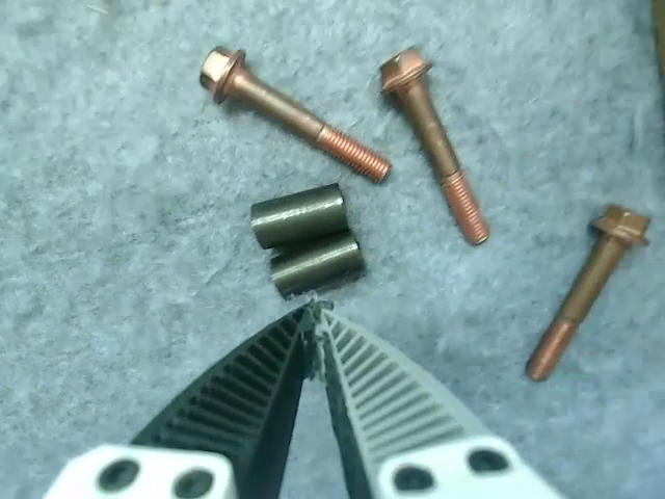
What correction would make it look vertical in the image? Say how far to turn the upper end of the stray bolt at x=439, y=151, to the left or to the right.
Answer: Turn it 24 deg right
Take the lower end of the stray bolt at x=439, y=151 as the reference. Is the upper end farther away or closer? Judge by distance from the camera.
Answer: Closer
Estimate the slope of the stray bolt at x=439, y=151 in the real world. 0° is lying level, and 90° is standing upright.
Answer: 6 deg
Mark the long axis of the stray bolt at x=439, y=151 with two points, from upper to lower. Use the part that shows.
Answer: x=396, y=55 and x=481, y=242
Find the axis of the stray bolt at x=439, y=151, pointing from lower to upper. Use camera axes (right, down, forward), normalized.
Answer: x=-0.47, y=-0.84, z=-0.27
